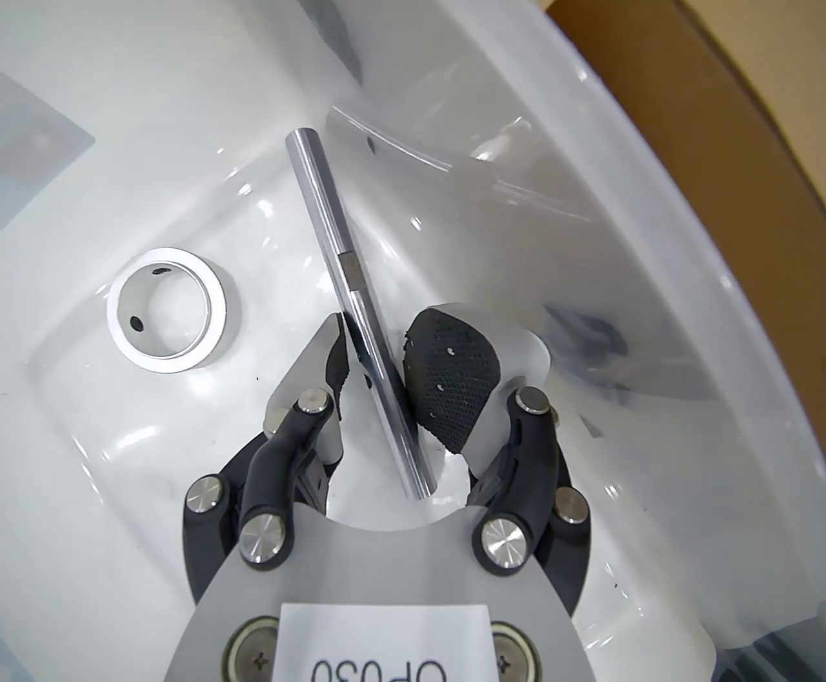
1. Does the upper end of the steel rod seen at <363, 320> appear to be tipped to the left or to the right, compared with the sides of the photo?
Left
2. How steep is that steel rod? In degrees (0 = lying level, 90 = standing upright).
0 deg
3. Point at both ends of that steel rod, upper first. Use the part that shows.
<296, 129> and <424, 498>
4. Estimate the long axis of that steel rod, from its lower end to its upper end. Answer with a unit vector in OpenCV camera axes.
[-0.32, -0.94, -0.07]
